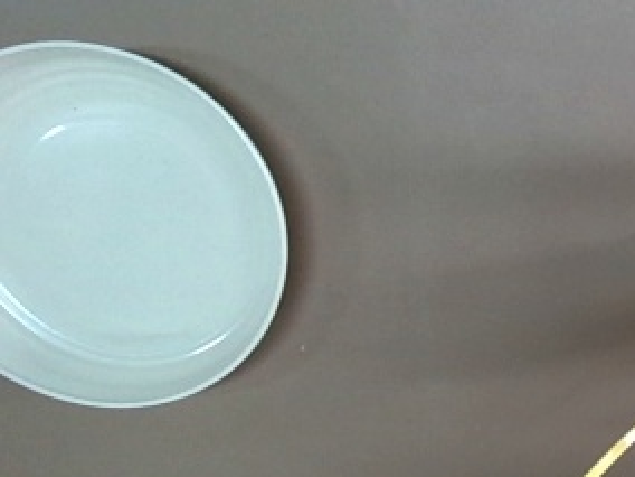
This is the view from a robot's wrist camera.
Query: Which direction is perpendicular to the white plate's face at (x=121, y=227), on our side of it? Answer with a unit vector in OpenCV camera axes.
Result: (-0.36, 0.22, -0.90)
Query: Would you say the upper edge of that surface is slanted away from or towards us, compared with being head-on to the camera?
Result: Towards
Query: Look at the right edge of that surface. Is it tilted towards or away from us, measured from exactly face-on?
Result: Towards
